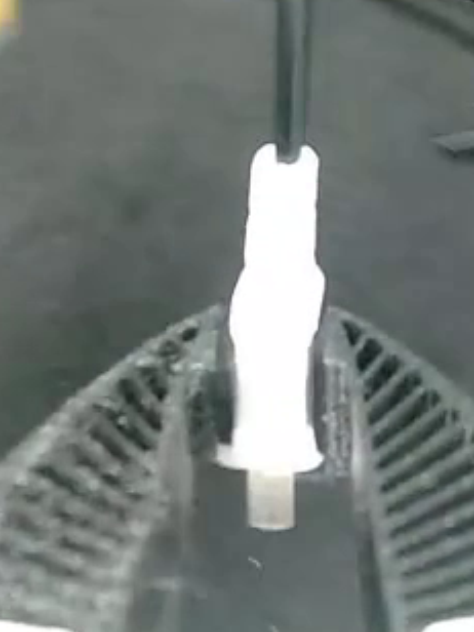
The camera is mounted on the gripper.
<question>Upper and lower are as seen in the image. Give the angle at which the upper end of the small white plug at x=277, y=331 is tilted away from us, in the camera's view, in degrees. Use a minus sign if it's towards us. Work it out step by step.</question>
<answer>Ends: upper x=285, y=145; lower x=267, y=528
Axis, lower to upper (right, down, forward): [0.05, -0.99, 0.10]
Result: 5</answer>
